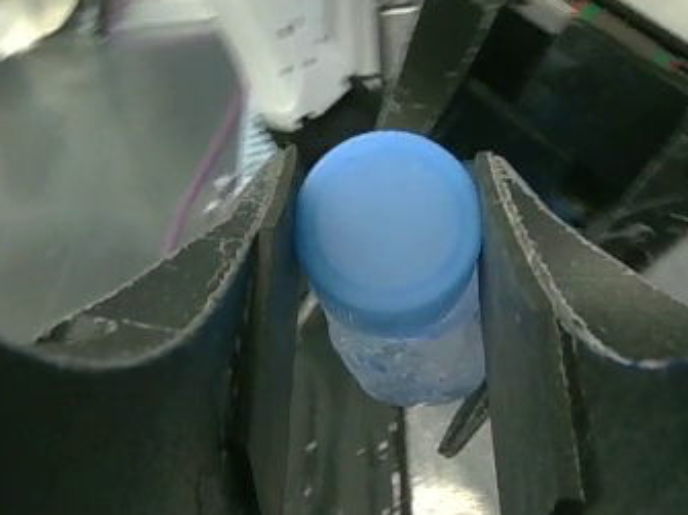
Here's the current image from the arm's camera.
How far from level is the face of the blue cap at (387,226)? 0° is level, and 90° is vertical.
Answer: 12°
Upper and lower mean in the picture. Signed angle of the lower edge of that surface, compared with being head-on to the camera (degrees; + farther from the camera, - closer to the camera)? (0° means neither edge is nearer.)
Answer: -21
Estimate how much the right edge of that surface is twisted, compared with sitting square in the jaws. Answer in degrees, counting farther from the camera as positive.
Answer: 0
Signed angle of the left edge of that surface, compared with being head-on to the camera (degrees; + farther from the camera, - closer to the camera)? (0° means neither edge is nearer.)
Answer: 1
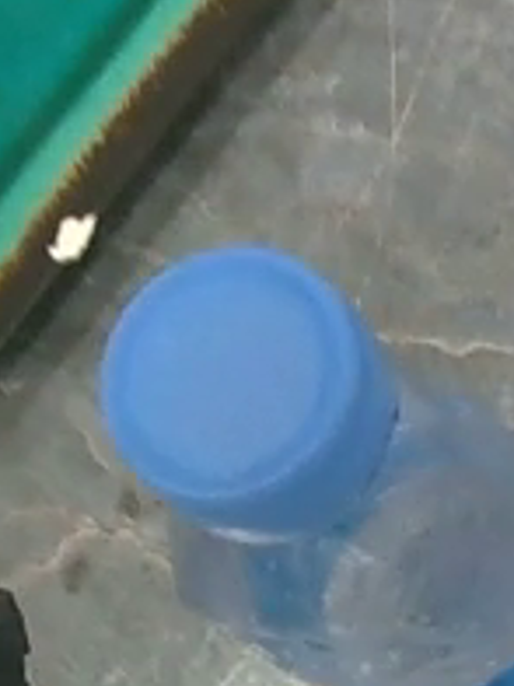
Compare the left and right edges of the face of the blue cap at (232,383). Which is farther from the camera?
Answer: the left edge
